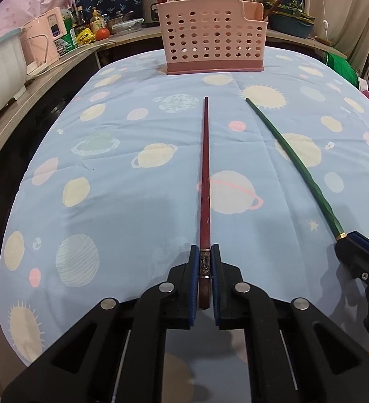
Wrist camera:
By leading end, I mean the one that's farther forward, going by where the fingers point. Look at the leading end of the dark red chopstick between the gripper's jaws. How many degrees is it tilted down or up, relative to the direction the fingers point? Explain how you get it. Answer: Ends: upper column 206, row 96; lower column 204, row 309
Axis, lower to upper (right, down, forward): x=0.07, y=-0.84, z=0.53
Fingers: x=0.09, y=-0.27, z=0.96
Result: up by 42°
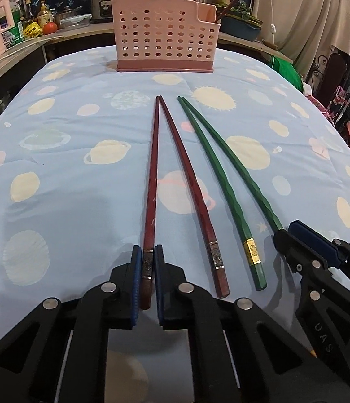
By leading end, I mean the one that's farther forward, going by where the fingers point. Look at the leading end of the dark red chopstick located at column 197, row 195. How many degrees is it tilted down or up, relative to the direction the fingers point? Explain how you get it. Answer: Ends: upper column 159, row 95; lower column 224, row 297
Axis, lower to upper (right, down, forward): x=-0.21, y=-0.85, z=0.48
Fingers: x=-0.15, y=-0.27, z=0.95
Result: up by 44°
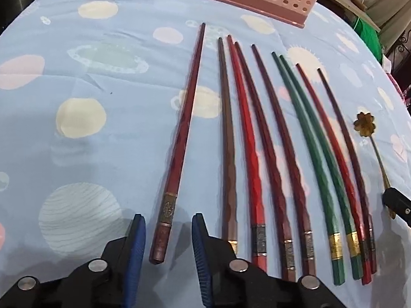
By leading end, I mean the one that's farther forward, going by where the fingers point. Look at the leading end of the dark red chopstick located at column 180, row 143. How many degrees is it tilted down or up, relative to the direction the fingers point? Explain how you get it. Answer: Ends: upper column 203, row 23; lower column 155, row 264
Axis, lower to upper (right, down, forward): x=0.11, y=-0.84, z=0.53
Fingers: x=-0.16, y=-0.25, z=0.96
Result: up by 45°
